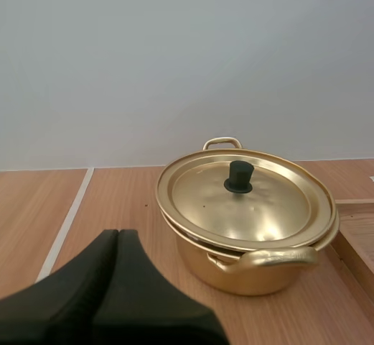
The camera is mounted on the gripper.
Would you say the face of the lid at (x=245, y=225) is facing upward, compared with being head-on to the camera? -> Yep
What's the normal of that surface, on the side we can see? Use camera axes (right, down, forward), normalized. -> (0.04, -0.86, -0.50)
